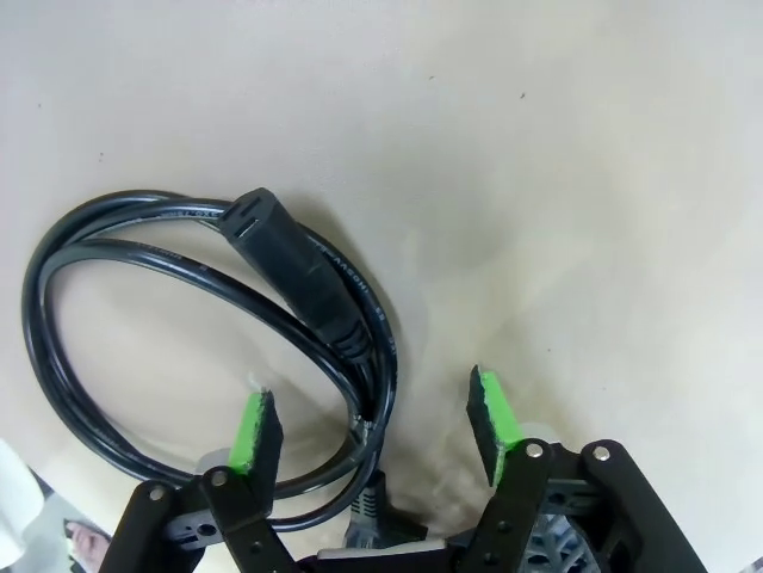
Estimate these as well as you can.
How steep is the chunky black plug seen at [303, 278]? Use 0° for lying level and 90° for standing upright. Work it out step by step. Ends: upper [240, 197]; lower [368, 358]
Axis, lower to upper (right, down, forward): [-0.42, -0.64, -0.64]
Up: [-0.03, 0.43, -0.90]
Result: 18 degrees.
